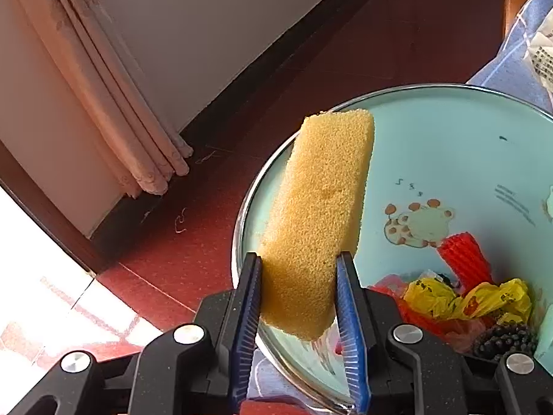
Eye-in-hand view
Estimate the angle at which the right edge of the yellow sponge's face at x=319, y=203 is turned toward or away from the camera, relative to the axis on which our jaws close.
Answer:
toward by 11 degrees
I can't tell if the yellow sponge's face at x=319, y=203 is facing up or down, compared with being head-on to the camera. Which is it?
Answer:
up
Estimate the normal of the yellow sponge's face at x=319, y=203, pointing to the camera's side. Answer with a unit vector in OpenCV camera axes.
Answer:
(-0.22, -0.44, -0.87)
